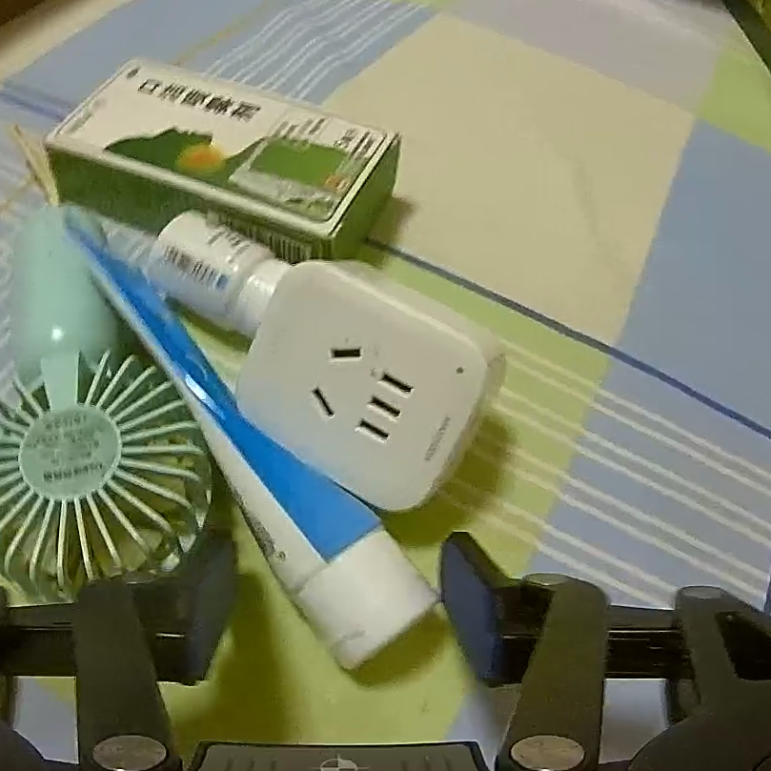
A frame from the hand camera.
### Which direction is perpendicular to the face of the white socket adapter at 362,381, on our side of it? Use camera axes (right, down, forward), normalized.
[-0.29, 0.09, -0.95]

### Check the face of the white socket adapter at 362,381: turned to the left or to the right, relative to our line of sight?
To the left

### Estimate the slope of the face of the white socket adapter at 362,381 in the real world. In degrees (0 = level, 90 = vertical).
44 degrees

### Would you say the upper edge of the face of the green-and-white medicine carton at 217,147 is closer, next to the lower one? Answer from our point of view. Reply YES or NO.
NO

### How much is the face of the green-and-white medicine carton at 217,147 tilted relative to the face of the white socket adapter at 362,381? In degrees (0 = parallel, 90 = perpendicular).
40 degrees

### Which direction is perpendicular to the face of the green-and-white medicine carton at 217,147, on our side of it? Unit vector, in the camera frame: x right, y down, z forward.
[0.08, -0.49, -0.87]

